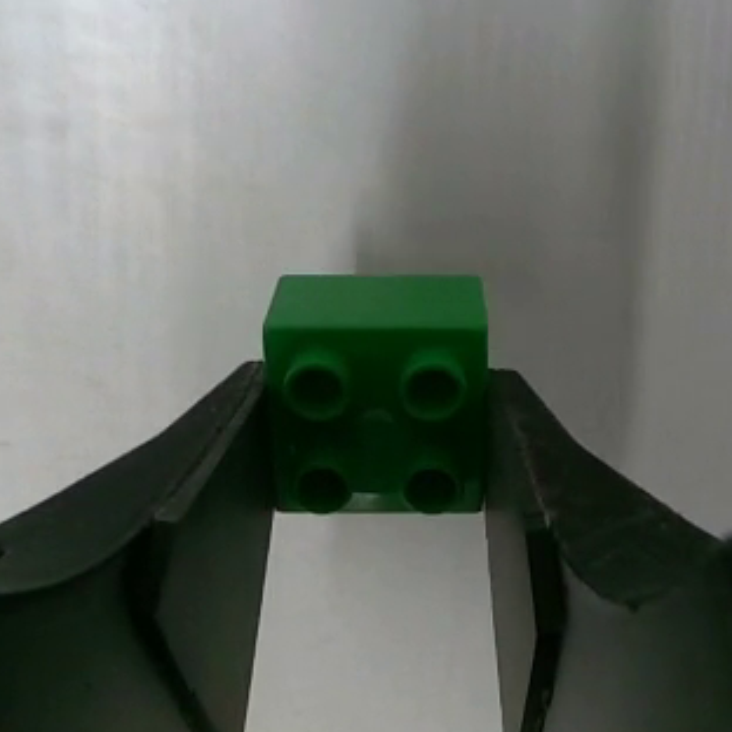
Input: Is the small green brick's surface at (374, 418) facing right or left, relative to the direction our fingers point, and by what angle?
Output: right by 2 degrees
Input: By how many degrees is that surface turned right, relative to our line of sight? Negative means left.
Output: -1
